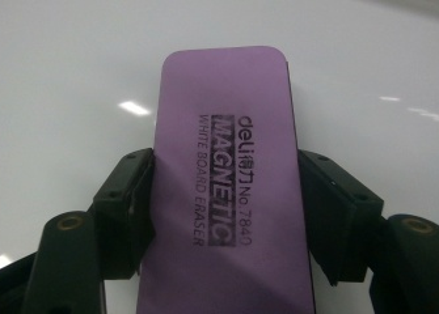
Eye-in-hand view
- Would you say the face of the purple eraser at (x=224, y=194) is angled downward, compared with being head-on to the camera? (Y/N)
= N
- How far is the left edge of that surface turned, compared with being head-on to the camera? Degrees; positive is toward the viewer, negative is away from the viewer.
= -1
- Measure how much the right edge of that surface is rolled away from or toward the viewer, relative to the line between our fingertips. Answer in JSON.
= {"direction": "toward", "degrees": 7}
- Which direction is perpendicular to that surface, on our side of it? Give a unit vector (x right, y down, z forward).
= [-0.04, -0.34, -0.94]
